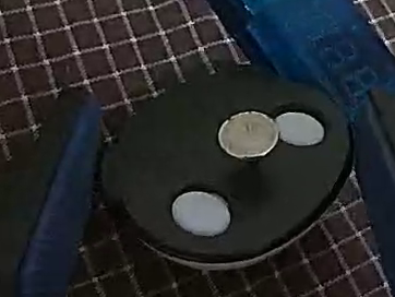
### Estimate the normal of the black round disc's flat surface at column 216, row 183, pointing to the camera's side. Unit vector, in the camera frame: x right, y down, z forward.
x=-0.07, y=-0.49, z=-0.87

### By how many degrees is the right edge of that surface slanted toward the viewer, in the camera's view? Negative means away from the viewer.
3

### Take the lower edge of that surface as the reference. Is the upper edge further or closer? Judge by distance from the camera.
Further.

